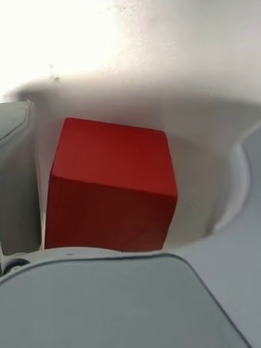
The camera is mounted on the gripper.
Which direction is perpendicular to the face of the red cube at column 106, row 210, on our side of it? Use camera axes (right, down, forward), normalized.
x=0.03, y=0.53, z=-0.85

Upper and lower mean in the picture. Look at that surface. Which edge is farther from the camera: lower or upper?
The lower edge.

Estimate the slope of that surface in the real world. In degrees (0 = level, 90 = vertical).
5 degrees.

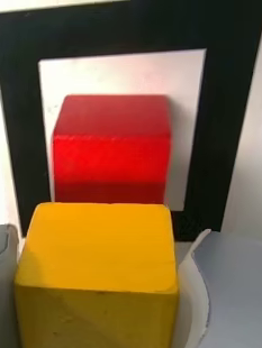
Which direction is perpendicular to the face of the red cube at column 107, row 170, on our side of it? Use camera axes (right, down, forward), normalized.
x=-0.02, y=0.44, z=-0.90

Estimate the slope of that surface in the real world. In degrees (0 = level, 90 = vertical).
3 degrees.

